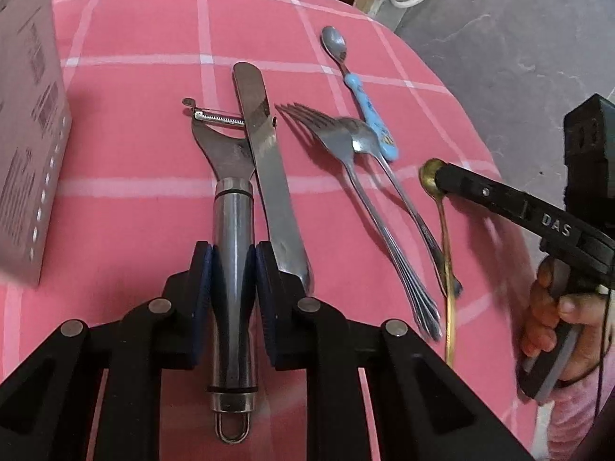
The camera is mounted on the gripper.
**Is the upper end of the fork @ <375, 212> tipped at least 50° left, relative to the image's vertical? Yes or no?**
no

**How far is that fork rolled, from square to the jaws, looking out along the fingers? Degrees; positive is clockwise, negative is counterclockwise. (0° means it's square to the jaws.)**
-29

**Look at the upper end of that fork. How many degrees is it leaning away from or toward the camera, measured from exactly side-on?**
away by 5°

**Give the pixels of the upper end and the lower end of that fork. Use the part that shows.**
<298, 89> and <434, 342>

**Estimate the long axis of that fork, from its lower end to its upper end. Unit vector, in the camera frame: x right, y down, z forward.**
(-0.45, -0.89, 0.13)

